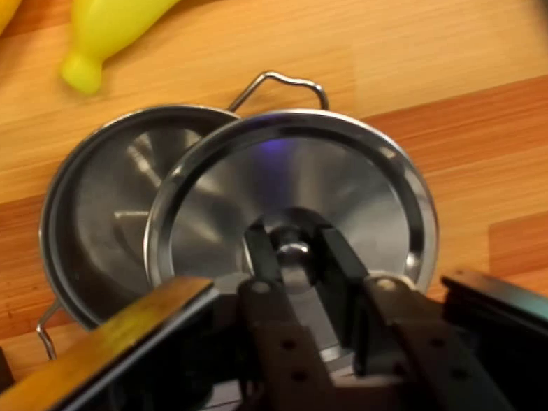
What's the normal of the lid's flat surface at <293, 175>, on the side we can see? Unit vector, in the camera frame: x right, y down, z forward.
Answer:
[0.12, 0.21, -0.97]
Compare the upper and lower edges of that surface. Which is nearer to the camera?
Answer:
The upper edge.
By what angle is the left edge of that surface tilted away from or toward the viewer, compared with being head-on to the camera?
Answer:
9 degrees toward the viewer.
